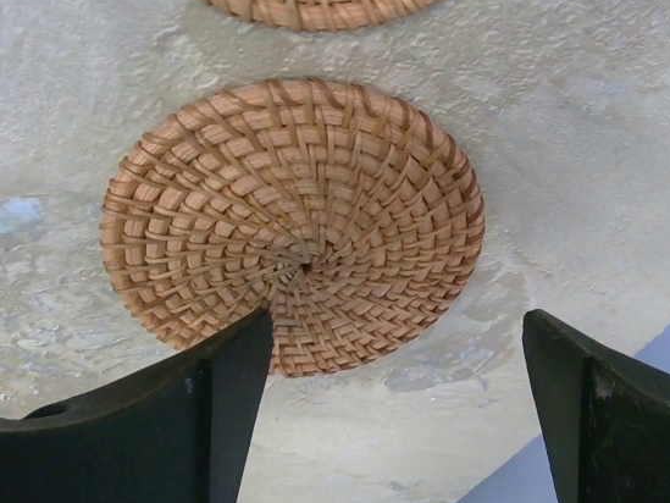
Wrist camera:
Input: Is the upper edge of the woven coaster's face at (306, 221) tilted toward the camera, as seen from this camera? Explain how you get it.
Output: Normal (right, down, forward): [0.10, 0.61, -0.79]
Result: yes
